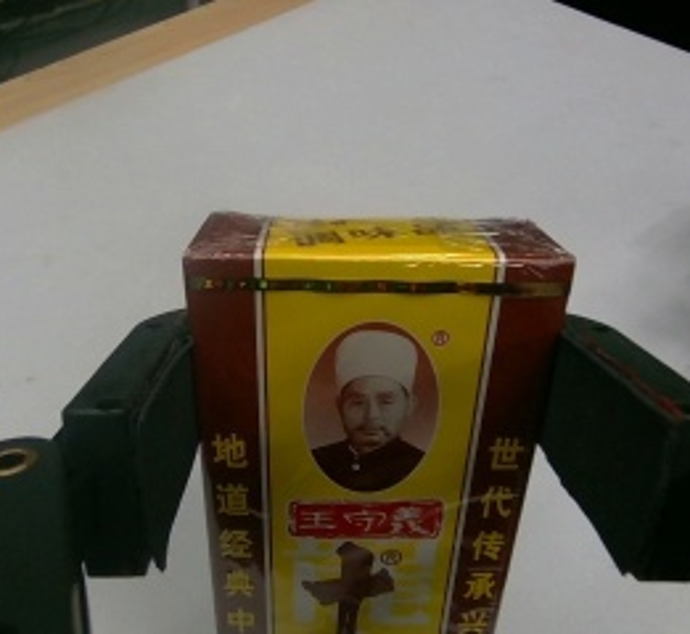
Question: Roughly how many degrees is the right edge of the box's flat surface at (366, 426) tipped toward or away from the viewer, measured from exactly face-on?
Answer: 6° away from the viewer.

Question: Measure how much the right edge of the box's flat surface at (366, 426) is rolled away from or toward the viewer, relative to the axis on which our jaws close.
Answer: 0°.

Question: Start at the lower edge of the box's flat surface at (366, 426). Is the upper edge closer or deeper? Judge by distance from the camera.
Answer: Closer.

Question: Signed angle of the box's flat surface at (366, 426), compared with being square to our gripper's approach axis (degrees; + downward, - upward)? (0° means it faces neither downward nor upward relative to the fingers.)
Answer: 4

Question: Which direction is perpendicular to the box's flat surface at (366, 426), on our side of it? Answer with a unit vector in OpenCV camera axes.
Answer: [0.05, 0.37, -0.93]

